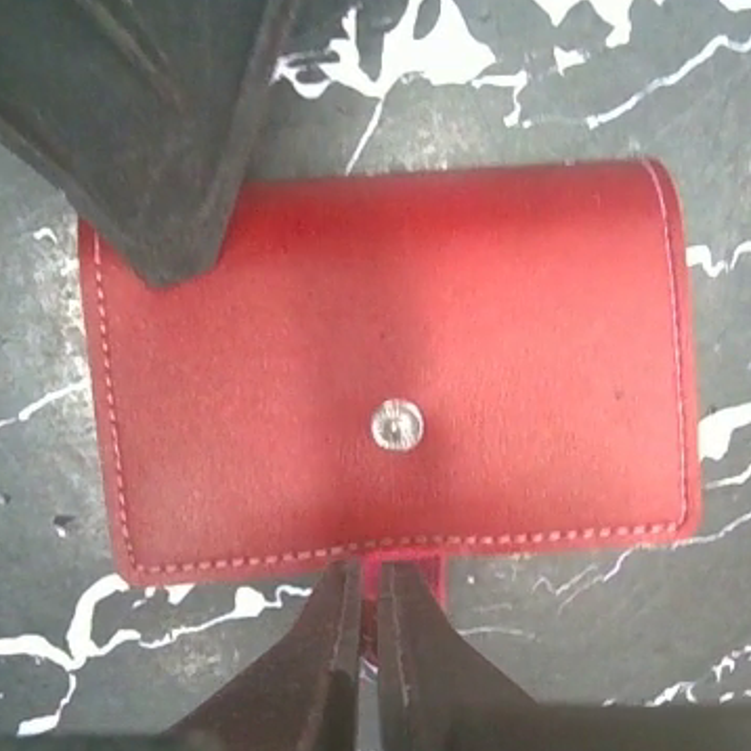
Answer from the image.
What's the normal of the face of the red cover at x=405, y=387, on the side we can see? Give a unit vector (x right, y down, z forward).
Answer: [0.01, -0.01, -1.00]
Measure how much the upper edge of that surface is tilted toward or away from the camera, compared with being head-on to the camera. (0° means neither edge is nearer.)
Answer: 0 degrees.
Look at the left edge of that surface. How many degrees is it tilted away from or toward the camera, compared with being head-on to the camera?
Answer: 2 degrees toward.
